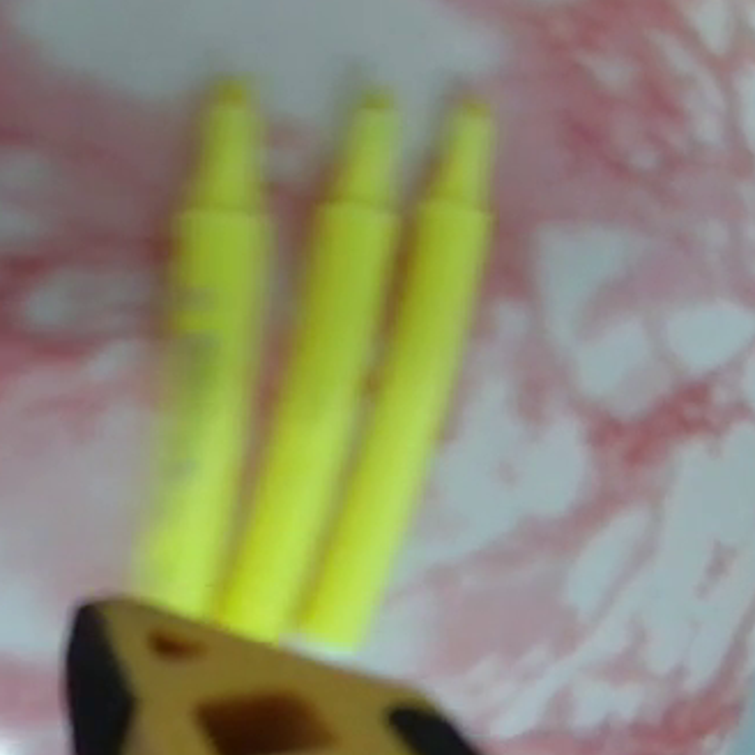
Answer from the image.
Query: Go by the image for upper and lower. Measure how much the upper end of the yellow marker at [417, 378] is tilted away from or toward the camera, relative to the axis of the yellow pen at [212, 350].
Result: Away by 7°
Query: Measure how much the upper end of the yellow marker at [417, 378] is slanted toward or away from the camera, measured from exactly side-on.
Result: Away by 4°
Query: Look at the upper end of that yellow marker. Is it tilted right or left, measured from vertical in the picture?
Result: Right
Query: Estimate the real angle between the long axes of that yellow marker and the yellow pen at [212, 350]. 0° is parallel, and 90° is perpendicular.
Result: 11°
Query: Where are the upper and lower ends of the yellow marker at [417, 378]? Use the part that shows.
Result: [474, 103] and [328, 644]
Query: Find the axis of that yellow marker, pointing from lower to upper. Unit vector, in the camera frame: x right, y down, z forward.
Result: [0.25, -0.97, 0.05]
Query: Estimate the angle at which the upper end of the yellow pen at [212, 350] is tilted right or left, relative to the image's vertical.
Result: Right by 6°
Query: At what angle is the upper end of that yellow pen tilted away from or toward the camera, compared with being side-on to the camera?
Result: Toward by 3°
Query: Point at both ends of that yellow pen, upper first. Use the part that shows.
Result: [232, 83] and [172, 612]
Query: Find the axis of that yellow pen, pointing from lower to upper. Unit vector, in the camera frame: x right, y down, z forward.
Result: [0.10, -0.99, -0.06]
